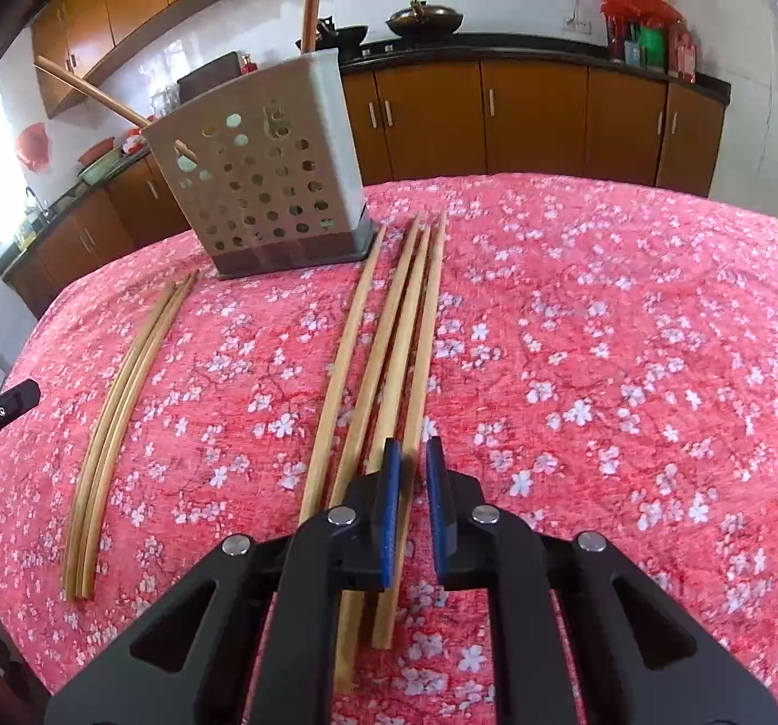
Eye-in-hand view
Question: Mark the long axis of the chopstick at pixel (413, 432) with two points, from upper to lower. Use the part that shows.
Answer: (441, 210) and (383, 649)

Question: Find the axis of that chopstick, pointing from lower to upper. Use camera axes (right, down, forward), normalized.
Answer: (0.16, -0.79, 0.60)

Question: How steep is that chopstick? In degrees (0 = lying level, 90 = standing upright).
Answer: 0°.

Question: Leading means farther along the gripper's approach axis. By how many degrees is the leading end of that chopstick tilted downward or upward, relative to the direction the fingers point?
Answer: Upward by 38°.

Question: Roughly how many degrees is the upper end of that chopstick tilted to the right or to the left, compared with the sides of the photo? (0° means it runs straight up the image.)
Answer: To the right by 8°.

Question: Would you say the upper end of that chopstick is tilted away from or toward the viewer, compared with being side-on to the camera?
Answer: Away from the viewer.

